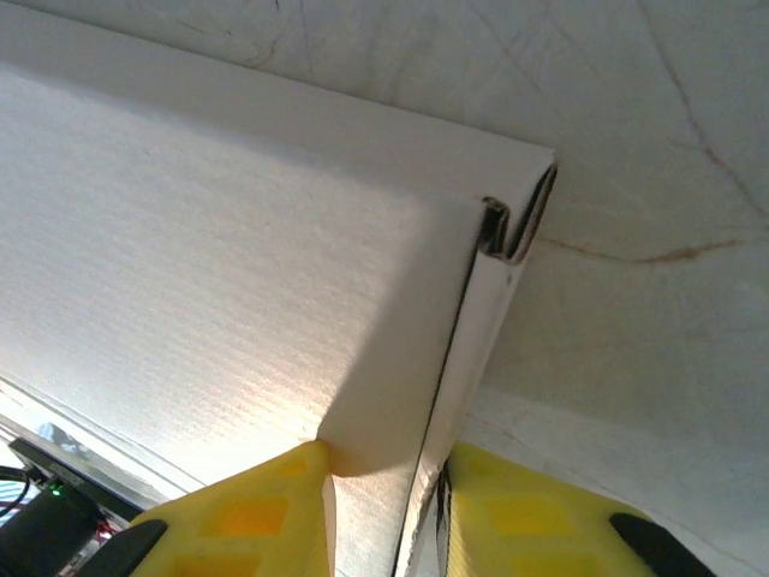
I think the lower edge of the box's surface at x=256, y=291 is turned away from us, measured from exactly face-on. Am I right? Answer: Yes.
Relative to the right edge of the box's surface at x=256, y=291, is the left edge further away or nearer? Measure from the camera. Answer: Further away.
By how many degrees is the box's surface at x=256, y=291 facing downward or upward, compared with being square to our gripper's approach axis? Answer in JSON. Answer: {"direction": "down", "degrees": 7}
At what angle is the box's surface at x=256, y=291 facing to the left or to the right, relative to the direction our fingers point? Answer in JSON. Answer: {"direction": "left", "degrees": 25}
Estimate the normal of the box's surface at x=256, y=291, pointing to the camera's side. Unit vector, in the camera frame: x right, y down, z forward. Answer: (-0.42, 0.50, -0.76)
